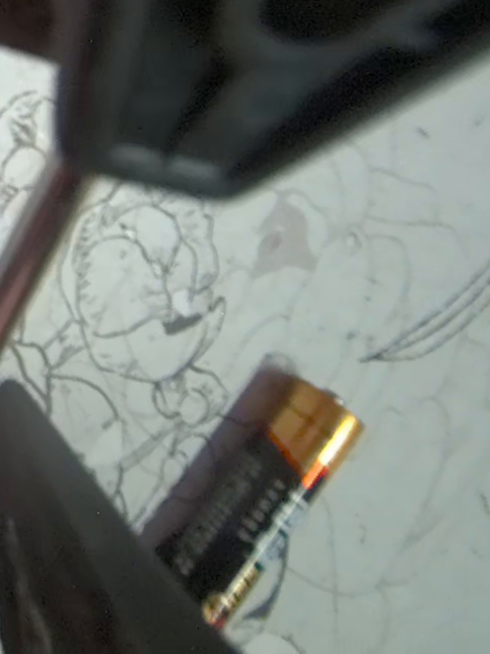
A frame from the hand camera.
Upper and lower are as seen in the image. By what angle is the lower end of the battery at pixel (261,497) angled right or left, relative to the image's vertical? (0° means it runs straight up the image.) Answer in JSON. {"direction": "left", "degrees": 36}
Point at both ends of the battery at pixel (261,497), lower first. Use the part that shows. (187,599) and (335,397)
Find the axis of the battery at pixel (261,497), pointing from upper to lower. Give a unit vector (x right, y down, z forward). (-0.59, 0.79, -0.13)
